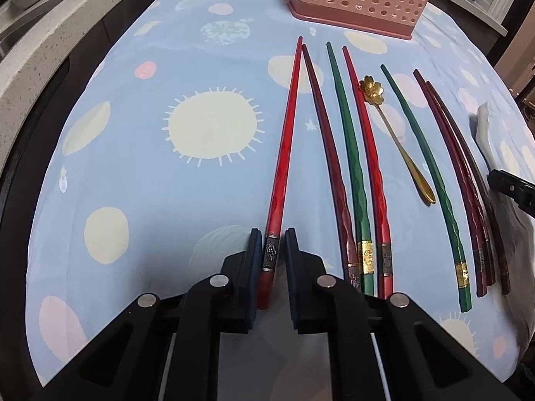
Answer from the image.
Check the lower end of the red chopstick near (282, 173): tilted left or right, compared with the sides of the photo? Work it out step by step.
Ends: lower (261, 309); upper (300, 36)
Result: Left.
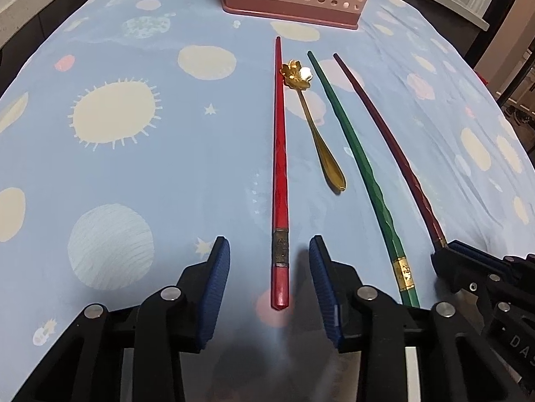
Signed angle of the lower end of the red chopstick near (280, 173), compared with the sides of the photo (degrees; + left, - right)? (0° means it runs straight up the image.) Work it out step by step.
Ends: lower (280, 310); upper (277, 36)
Result: -1
